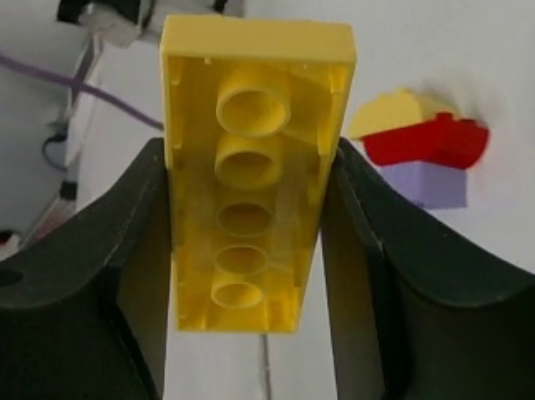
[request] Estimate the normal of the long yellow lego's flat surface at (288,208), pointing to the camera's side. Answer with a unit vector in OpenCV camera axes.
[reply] [0.02, 0.77, -0.63]
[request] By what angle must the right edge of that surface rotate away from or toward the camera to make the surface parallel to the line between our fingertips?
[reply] 0 degrees
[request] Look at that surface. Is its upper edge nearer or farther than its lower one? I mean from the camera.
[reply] nearer
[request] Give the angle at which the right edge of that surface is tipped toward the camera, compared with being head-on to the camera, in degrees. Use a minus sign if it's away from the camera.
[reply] -4
